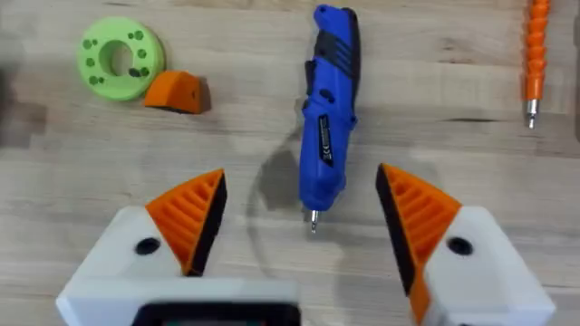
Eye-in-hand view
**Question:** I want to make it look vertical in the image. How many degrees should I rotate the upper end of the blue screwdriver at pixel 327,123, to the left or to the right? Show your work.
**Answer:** Ends: upper 342,6; lower 313,232
Result: Turn it 7 degrees to the left.

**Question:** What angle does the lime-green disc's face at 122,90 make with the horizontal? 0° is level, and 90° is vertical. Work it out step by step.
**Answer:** Normal (right, down, forward): x=-0.07, y=0.06, z=-1.00
Up: x=-0.07, y=0.07, z=-1.00
Result: 1 degree.

